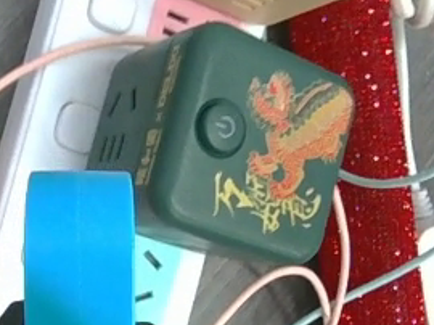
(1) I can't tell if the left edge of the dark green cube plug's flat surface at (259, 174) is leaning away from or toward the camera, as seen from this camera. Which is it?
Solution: Toward.
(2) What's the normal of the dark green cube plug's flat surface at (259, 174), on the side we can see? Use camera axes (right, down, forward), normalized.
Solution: x=0.52, y=-0.04, z=-0.85
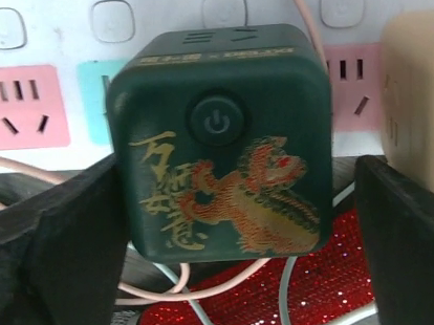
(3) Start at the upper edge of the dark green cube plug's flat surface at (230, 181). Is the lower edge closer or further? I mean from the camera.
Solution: Further.
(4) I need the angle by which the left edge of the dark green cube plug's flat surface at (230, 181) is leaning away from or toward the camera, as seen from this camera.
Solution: 4° away.
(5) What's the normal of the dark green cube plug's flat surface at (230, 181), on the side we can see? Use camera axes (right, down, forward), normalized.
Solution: x=-0.09, y=0.40, z=-0.91
